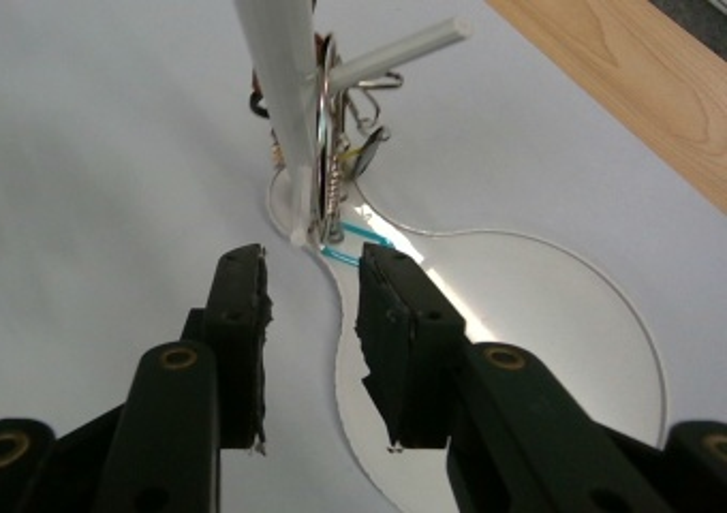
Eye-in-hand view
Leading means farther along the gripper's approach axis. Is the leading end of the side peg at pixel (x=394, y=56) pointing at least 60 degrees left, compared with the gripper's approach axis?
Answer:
no
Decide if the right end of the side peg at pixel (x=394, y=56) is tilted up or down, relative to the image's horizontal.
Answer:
up
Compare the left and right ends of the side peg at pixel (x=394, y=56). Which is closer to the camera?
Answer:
the right end
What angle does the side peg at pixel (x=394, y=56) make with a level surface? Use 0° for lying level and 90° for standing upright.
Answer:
32 degrees
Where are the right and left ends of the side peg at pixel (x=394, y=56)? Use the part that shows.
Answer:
(x=468, y=25) and (x=328, y=84)
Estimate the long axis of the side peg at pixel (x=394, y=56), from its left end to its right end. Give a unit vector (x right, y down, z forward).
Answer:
x=0.86, y=-0.11, z=-0.50
